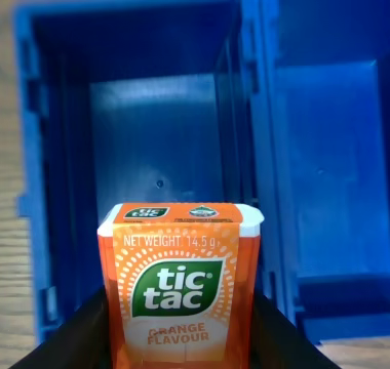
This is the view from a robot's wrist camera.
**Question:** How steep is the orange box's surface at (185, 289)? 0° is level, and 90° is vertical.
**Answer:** 12°.

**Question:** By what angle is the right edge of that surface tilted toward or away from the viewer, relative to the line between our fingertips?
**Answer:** 4° away from the viewer.

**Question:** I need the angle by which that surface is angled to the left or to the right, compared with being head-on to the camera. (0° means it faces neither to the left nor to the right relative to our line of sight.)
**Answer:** 2° to the right.

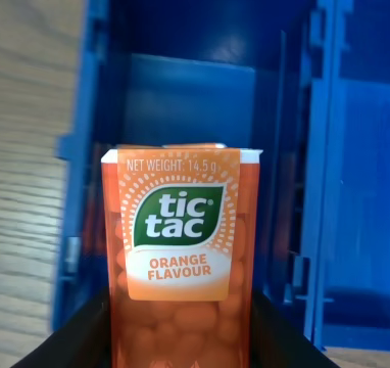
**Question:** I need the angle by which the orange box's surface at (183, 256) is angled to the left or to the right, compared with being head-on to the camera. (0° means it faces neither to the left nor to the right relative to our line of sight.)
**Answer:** 1° to the right.

